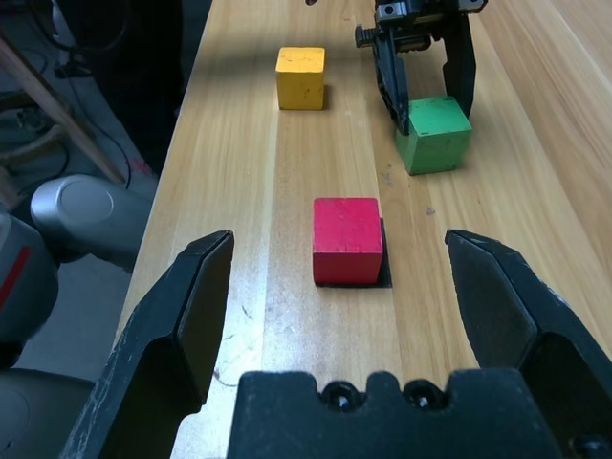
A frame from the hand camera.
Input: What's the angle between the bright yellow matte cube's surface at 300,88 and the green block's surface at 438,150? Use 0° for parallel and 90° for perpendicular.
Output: 14 degrees
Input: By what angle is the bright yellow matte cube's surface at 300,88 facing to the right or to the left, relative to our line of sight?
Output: 5 degrees left
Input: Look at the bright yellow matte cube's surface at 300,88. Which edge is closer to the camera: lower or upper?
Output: Upper
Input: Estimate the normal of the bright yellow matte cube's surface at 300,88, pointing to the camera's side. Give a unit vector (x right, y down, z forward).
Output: [-0.06, 0.81, -0.58]
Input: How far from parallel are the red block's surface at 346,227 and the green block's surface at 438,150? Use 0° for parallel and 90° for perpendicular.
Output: 82 degrees
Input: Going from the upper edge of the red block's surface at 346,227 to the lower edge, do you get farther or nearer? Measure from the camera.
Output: Nearer
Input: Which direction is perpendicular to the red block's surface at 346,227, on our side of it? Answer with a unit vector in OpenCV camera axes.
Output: [-0.02, -0.53, -0.85]
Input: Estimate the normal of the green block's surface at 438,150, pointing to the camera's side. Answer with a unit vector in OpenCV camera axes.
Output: [0.16, 0.76, -0.63]
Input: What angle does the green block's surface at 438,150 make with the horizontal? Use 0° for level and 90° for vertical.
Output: 84 degrees
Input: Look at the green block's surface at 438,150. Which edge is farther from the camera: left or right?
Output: Right
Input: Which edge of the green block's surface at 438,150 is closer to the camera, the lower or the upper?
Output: Upper
